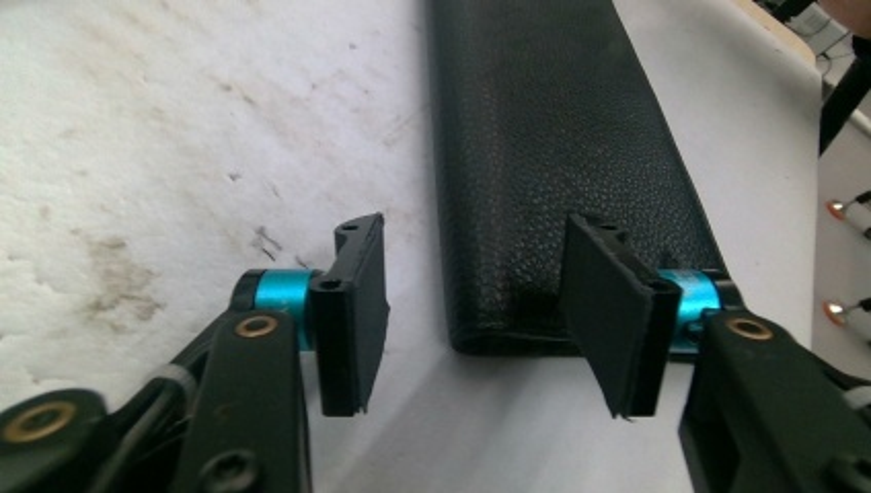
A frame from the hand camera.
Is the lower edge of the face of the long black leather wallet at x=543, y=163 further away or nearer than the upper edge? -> nearer
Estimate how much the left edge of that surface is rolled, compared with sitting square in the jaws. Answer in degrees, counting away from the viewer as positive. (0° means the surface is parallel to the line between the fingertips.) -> -18
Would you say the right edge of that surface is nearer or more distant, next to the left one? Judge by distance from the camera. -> more distant
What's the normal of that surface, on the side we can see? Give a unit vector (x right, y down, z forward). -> x=0.31, y=-0.47, z=-0.83
